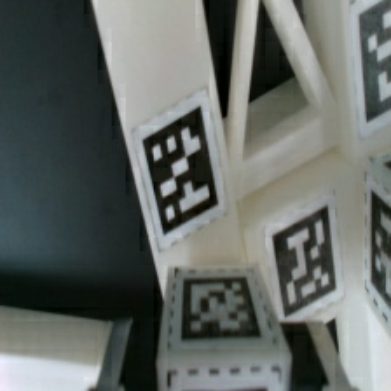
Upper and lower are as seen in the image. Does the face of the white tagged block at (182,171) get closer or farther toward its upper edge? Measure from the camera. Closer.
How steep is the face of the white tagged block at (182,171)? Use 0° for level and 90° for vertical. 1 degree.
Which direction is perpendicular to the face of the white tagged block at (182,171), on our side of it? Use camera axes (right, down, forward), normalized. (0.05, 0.33, -0.94)
